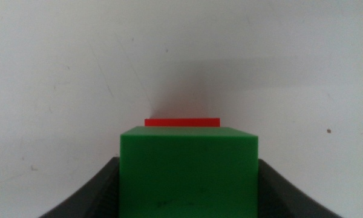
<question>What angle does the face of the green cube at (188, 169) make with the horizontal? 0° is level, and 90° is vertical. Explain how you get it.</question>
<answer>Normal (right, down, forward): x=0.09, y=-0.02, z=-1.00
Up: x=0.09, y=-0.07, z=-0.99
Result: 3°</answer>
